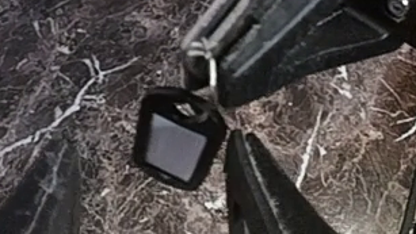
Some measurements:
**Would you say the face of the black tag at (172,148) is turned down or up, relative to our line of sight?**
down

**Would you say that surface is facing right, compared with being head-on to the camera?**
no

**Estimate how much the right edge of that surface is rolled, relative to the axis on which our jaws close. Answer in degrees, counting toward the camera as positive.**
28

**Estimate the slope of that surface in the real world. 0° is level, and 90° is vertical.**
72 degrees

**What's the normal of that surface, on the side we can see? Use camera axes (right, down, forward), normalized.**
x=-0.36, y=0.57, z=-0.74

